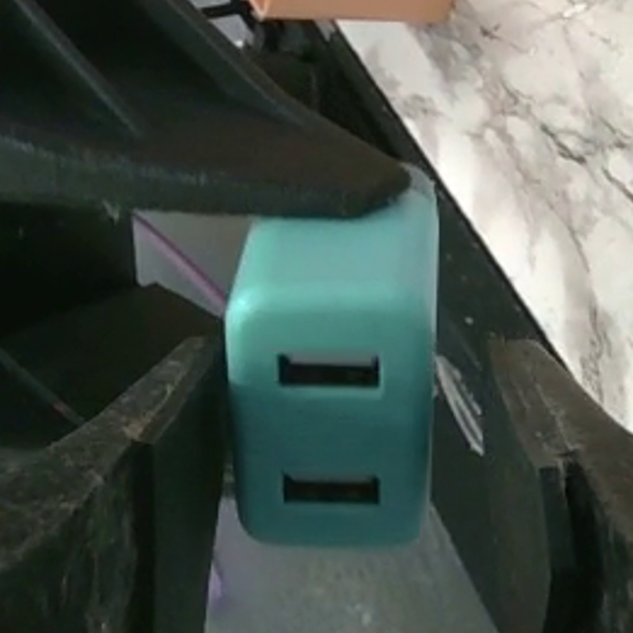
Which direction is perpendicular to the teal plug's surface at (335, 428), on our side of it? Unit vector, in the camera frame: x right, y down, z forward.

[-0.08, 0.51, -0.86]

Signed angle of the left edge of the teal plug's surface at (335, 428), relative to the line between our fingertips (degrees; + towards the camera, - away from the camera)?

-1

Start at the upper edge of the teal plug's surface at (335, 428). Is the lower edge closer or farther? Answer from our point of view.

farther

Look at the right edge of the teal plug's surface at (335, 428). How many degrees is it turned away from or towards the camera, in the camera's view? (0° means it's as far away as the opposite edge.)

towards by 5 degrees

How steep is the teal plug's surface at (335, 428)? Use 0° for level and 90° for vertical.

62 degrees

